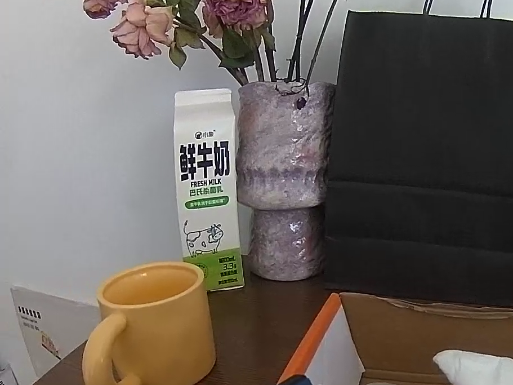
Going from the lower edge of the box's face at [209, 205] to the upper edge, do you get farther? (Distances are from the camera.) no
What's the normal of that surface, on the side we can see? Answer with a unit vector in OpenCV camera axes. (0.19, 0.14, -0.97)
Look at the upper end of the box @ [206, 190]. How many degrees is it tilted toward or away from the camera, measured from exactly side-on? toward by 7 degrees
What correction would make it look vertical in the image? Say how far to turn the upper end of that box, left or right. turn it right by 3 degrees
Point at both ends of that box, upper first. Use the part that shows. [206, 89] and [216, 291]
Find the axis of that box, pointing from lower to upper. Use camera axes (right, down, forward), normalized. (-0.05, -0.99, -0.13)
